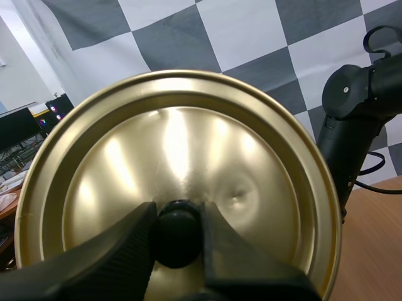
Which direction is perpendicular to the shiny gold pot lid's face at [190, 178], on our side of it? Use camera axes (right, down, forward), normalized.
[-0.01, -0.11, -0.99]
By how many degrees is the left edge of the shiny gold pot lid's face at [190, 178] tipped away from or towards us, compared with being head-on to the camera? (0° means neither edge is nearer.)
3° away
